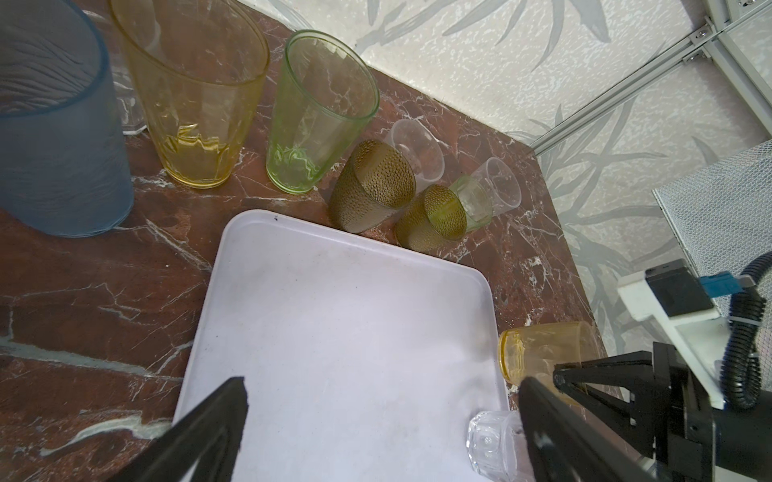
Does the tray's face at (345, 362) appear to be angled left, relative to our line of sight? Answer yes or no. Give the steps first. Normal (right, down, forward): x=0.54, y=-0.35, z=-0.76
Result: No
